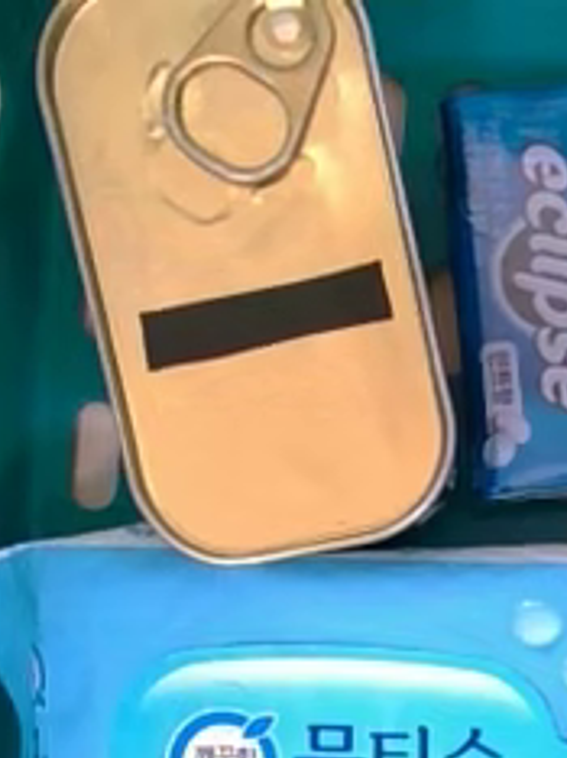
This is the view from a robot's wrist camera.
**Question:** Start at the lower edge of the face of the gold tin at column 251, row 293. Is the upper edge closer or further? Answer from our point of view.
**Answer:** Further.

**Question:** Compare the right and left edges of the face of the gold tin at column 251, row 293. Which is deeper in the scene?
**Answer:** Left.

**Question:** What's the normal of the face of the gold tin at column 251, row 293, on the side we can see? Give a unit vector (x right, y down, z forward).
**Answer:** (-0.17, -0.21, -0.96)

